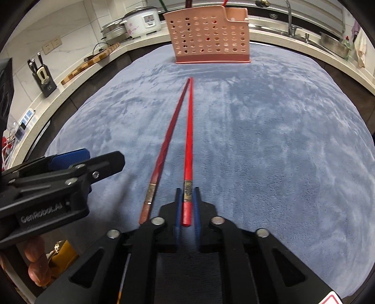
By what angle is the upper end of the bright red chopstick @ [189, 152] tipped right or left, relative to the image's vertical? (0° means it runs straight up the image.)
Right by 2 degrees.
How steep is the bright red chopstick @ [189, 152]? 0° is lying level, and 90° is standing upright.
1 degree.
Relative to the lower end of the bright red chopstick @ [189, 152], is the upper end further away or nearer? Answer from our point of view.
Further away.
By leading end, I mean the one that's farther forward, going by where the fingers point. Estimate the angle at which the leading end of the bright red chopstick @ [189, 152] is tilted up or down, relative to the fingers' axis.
Up by 42 degrees.
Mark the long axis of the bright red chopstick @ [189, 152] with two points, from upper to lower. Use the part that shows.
[191, 77] and [186, 226]
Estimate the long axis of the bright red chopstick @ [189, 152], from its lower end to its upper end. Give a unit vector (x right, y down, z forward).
x=0.03, y=-0.81, z=0.58
